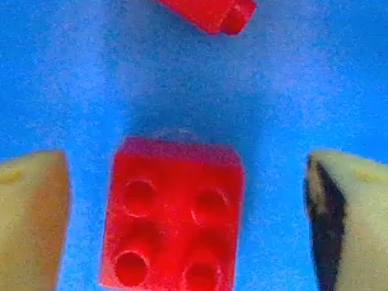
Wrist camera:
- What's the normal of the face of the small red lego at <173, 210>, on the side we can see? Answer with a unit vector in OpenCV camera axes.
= x=0.01, y=0.18, z=-0.98
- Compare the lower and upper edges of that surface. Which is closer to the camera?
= upper
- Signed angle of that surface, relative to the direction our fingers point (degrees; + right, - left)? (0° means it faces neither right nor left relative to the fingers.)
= -1
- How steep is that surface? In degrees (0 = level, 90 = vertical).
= 2 degrees
